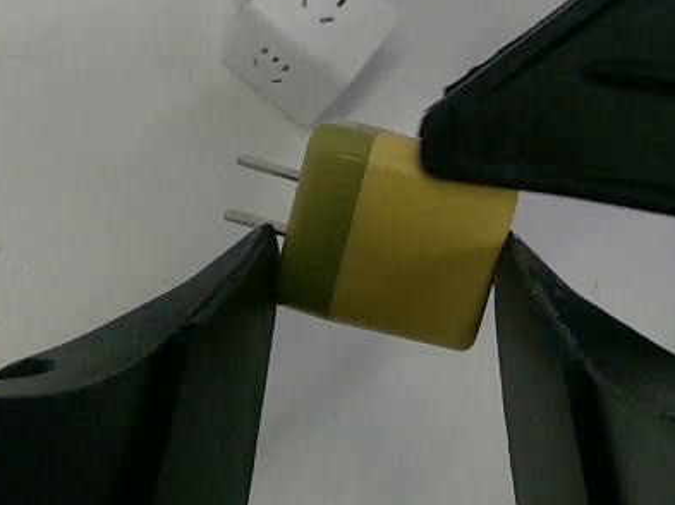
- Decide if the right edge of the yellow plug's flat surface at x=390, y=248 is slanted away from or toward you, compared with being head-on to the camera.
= Toward
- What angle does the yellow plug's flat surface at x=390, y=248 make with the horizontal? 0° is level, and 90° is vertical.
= 45 degrees
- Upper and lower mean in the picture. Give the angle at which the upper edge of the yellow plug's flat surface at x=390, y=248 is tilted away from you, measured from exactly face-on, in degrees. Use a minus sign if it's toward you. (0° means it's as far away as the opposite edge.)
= -15
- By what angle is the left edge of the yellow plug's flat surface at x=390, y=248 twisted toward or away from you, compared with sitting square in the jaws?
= 5 degrees away
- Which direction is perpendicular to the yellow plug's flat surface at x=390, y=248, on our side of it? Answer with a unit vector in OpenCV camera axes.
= [-0.21, 0.26, -0.94]
